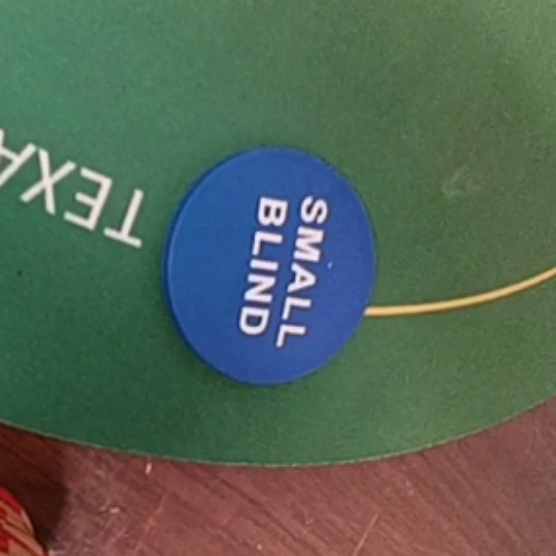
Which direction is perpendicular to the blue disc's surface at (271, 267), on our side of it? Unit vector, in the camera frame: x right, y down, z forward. [0.43, 0.15, -0.89]
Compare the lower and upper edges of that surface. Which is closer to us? The upper edge
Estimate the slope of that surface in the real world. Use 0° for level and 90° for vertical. 2°
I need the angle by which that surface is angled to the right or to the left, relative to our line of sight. 25° to the right
